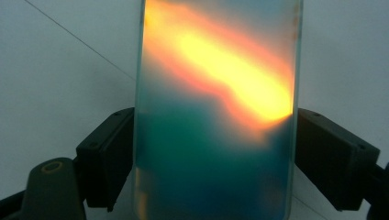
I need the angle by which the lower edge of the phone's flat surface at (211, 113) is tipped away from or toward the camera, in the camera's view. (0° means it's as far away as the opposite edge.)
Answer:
0 deg
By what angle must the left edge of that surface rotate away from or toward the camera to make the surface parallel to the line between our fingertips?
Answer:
Turn it toward the camera by 3 deg
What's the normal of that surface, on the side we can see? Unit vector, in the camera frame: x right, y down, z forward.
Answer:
(-0.04, -0.02, -1.00)
